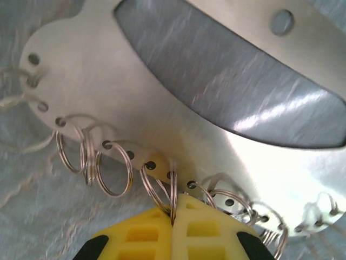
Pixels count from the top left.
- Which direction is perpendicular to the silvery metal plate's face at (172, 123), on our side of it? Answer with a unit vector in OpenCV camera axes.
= [-0.01, 0.35, -0.94]
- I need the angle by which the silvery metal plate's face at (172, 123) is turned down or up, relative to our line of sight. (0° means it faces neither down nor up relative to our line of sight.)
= Down by 19 deg
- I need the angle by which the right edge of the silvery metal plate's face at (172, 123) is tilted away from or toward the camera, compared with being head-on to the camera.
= Toward the camera by 1 deg
